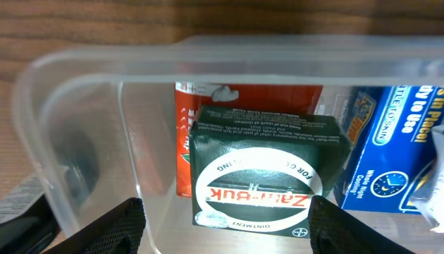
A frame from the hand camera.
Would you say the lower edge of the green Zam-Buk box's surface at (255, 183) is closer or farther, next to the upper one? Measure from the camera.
farther

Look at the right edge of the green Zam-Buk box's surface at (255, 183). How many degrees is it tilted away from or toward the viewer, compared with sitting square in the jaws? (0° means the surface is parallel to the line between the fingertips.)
4 deg toward

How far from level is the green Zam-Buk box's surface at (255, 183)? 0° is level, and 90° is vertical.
3 deg

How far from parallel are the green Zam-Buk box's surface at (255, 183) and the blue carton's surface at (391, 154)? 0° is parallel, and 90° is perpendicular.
4 deg

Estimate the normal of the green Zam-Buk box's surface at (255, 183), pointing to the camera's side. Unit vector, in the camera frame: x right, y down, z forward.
x=-0.07, y=0.43, z=-0.90

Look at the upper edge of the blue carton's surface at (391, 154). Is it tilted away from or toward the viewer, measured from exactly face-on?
toward

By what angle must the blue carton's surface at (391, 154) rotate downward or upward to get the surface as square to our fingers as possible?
turn it 3 deg up

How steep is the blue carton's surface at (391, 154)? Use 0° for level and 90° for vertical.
2 deg

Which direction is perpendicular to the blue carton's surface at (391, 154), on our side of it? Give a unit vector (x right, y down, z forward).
x=-0.11, y=0.48, z=-0.87

